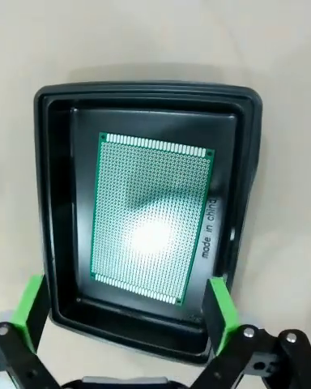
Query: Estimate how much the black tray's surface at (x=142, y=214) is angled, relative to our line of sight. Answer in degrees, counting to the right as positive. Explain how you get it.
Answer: Normal (right, down, forward): [-0.25, 0.25, -0.94]
Result: -18
